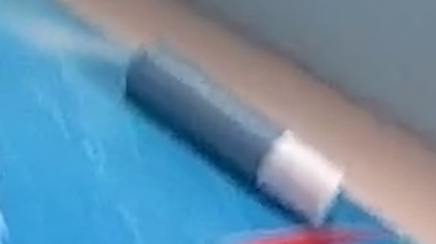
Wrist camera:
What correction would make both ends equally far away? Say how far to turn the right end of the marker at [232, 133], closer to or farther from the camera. turn it 14° farther from the camera
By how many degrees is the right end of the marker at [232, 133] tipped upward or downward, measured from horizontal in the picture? 35° downward
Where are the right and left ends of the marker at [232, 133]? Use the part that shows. [336, 204] and [129, 62]
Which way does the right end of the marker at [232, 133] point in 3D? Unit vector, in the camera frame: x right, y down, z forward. [0.80, 0.55, -0.25]
